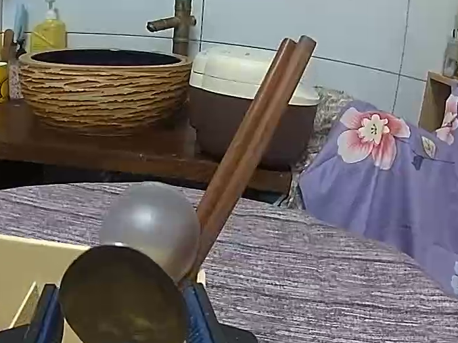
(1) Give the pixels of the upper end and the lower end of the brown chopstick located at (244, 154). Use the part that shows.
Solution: (301, 33) and (182, 273)
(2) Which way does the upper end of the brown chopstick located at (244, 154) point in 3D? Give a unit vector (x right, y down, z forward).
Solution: [0.46, -0.88, 0.10]
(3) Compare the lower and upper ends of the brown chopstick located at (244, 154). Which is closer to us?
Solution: lower
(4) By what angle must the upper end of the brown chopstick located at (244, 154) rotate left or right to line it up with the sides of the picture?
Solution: turn it 26° left
